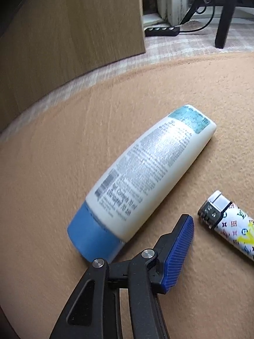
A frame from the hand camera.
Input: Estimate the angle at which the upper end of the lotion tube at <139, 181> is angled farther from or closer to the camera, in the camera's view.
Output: 6° farther.
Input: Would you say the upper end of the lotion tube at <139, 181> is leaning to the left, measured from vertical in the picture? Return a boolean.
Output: False
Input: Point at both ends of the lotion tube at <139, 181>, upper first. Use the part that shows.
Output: <204, 111> and <85, 259>
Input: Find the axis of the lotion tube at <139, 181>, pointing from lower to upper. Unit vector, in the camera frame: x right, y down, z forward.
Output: x=0.67, y=-0.74, z=0.09
